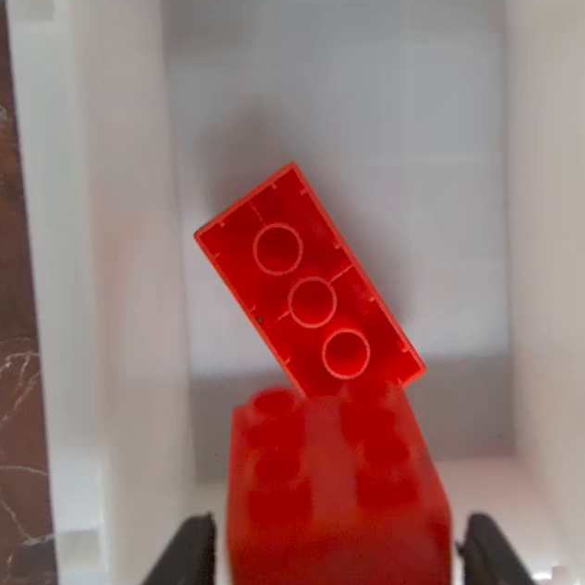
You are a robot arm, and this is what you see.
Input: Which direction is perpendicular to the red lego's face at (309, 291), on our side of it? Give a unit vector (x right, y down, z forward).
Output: (-0.03, 0.23, -0.97)
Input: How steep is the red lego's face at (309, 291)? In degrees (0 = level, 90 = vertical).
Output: 2 degrees.
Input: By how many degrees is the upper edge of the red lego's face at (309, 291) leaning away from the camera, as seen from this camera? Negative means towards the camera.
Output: -13
